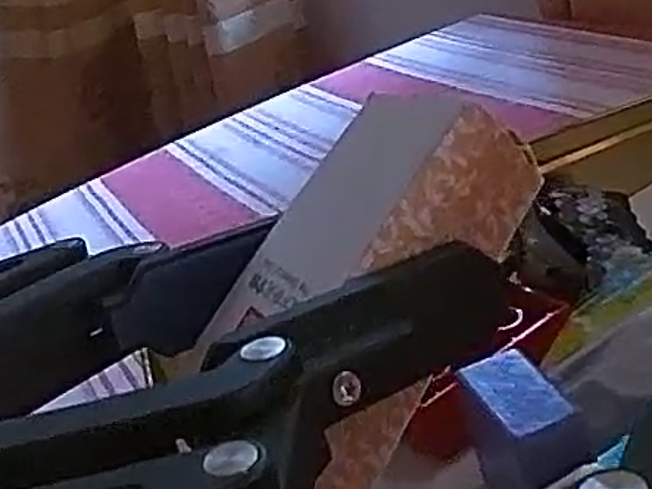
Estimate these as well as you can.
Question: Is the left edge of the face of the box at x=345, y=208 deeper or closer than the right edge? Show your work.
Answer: Normal (right, down, forward): x=-0.71, y=-0.55, z=-0.44
Result: Deeper.

